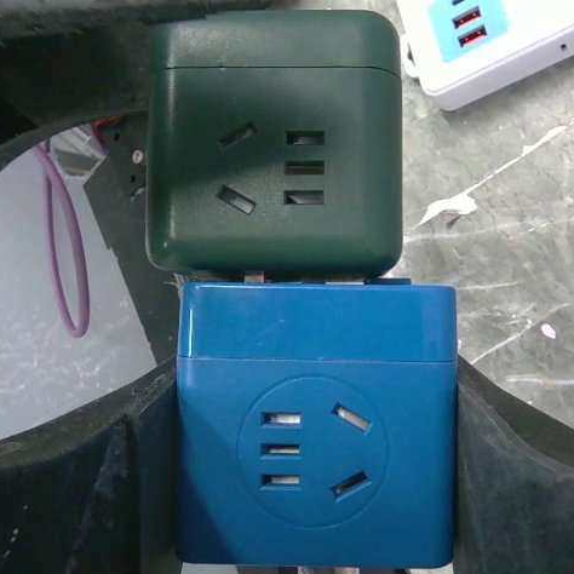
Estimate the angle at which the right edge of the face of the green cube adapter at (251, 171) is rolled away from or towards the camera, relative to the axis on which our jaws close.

towards the camera by 2 degrees

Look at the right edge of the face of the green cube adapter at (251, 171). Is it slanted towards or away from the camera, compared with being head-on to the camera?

towards the camera

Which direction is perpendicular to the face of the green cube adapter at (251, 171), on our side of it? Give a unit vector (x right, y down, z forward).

(-0.15, -0.06, -0.99)

